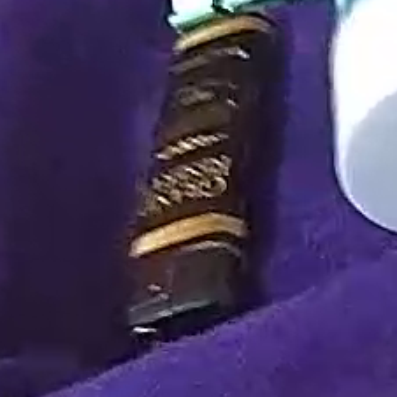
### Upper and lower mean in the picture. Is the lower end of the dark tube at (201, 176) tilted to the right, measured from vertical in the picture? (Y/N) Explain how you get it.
Ends: lower (178, 348); upper (236, 6)
Result: N

